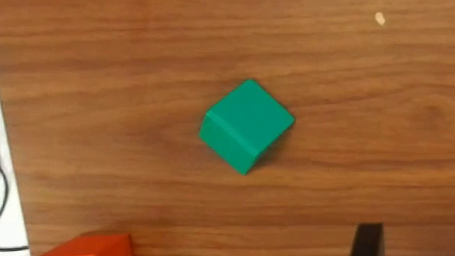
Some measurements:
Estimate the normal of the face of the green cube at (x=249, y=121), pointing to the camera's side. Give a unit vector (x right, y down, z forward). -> (0.15, -0.37, -0.92)
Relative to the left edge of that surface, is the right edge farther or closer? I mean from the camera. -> Farther.
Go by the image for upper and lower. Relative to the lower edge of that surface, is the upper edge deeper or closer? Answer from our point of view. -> Deeper.
